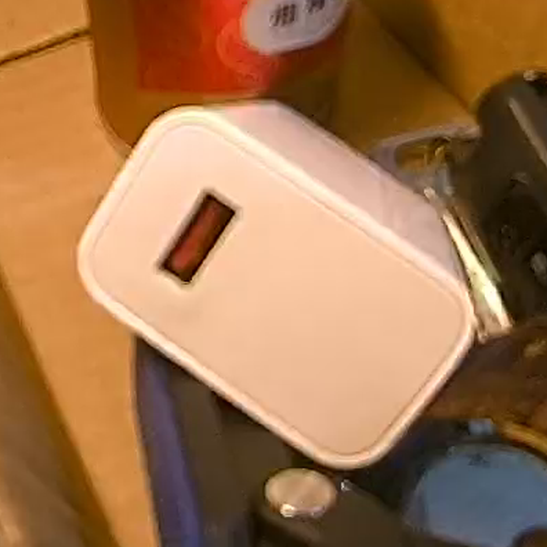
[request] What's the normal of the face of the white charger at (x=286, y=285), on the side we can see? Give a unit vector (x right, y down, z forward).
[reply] x=-0.18, y=0.24, z=-0.95
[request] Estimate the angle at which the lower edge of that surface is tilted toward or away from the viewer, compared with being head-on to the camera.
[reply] away by 15°
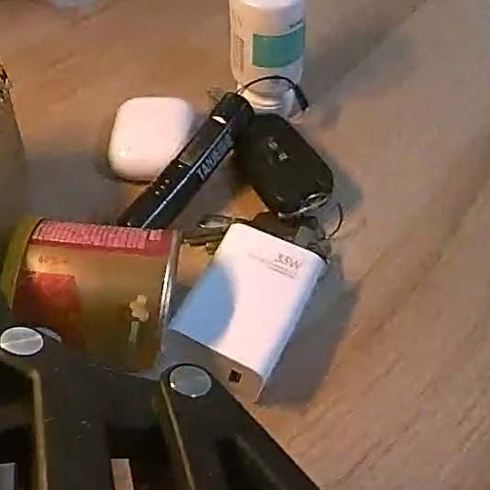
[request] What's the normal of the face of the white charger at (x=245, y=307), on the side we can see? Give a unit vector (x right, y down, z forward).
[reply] x=0.09, y=-0.59, z=-0.80
